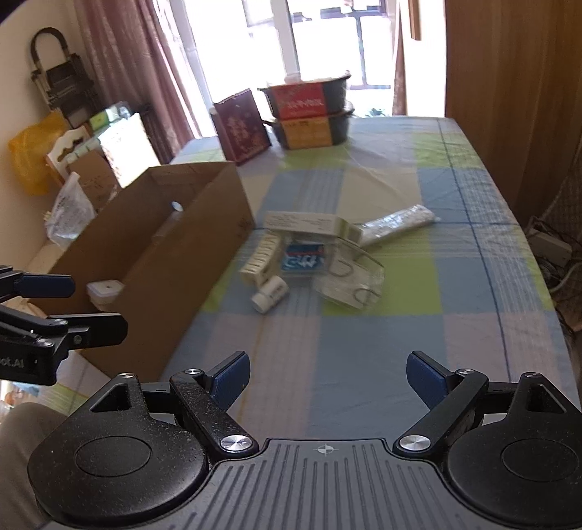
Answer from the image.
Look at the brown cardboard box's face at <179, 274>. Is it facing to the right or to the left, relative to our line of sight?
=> right
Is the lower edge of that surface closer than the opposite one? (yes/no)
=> no
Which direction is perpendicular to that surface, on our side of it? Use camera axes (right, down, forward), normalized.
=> [0.91, 0.16, -0.39]
